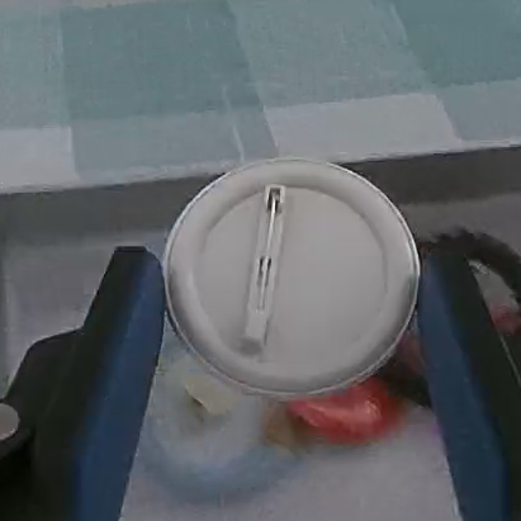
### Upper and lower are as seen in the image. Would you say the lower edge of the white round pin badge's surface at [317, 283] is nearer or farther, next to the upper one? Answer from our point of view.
Nearer.

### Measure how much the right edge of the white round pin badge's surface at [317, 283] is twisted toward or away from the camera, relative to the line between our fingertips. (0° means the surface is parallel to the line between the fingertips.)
Toward by 2 deg.

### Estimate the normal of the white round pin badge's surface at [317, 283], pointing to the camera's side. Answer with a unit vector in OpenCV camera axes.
x=-0.05, y=-0.30, z=-0.95

